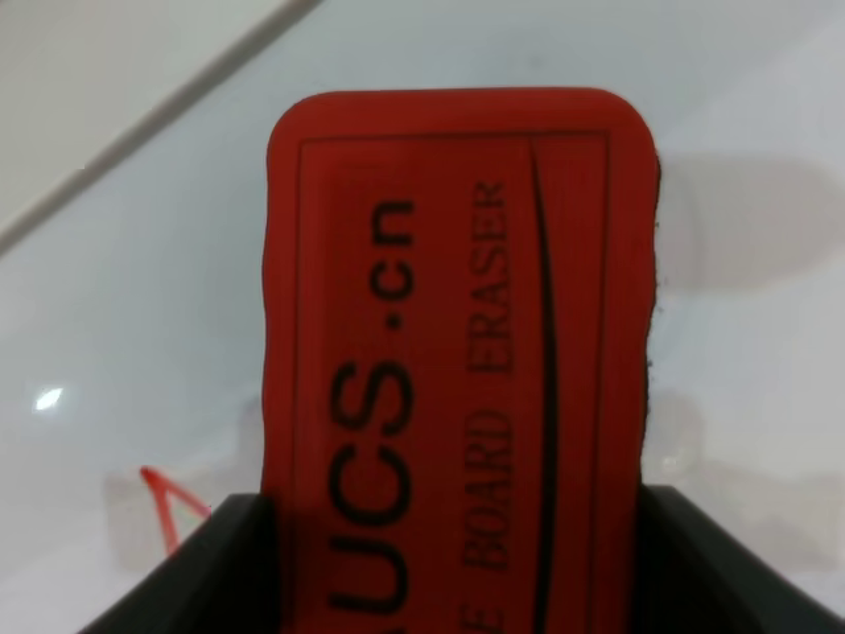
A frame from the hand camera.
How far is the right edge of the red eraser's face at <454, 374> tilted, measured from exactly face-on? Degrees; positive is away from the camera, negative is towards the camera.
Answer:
-6
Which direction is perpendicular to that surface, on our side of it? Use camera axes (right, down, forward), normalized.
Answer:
(-0.14, 0.05, -0.99)
